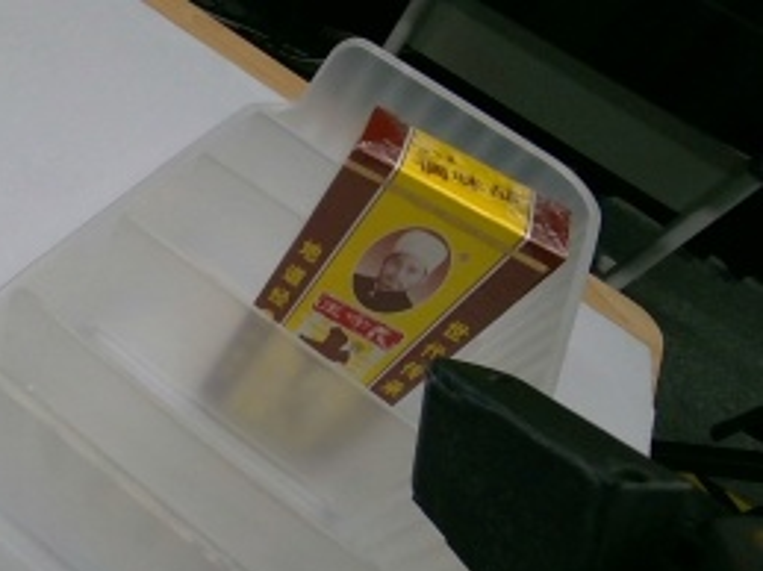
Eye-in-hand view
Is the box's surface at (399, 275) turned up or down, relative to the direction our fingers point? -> down
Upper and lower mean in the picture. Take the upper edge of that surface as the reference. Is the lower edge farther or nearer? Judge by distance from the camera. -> farther
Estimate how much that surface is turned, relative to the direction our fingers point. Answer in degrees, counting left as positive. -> 29
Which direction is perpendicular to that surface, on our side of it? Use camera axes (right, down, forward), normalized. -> [-0.18, 0.61, -0.77]
